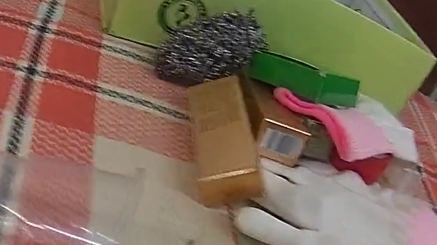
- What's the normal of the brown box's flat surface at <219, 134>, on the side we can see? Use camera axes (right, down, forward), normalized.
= (-0.28, -0.71, -0.64)
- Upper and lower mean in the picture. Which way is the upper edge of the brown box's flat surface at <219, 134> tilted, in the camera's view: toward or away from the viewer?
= away from the viewer
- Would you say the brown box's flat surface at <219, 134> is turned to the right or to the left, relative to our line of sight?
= to the left
